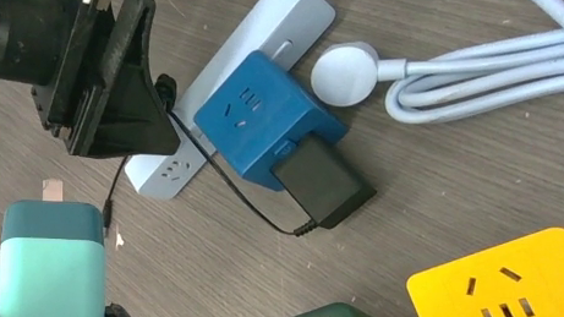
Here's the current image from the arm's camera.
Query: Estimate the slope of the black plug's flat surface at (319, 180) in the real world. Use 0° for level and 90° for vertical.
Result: 9°
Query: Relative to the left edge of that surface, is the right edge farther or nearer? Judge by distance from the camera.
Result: Nearer
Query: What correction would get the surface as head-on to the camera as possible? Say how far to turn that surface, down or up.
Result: Turn it down by 6°
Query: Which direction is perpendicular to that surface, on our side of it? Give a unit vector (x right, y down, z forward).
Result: (-0.28, -0.13, -0.95)
